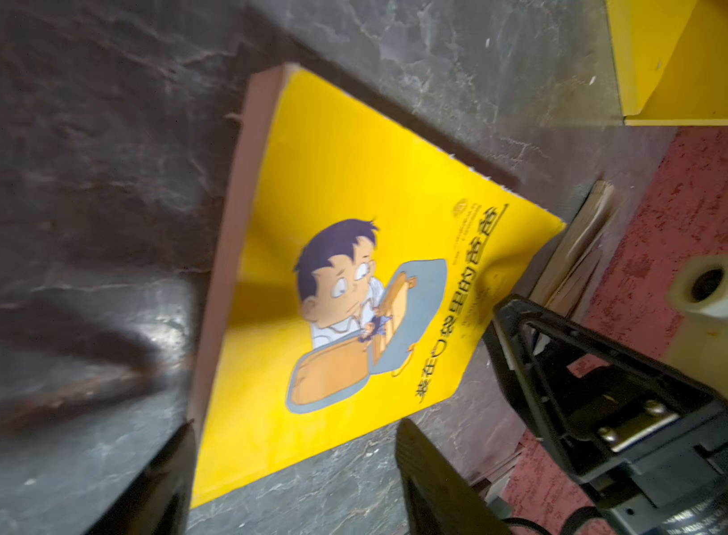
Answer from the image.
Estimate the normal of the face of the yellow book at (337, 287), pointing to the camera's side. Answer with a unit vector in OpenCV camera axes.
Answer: [0.68, 0.39, -0.62]
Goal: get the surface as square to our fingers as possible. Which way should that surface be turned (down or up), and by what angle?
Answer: 0 degrees.
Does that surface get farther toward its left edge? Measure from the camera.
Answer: No.
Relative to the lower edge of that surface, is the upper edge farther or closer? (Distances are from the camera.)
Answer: Closer.
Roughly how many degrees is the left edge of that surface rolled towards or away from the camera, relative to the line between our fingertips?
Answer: Towards by 31 degrees.
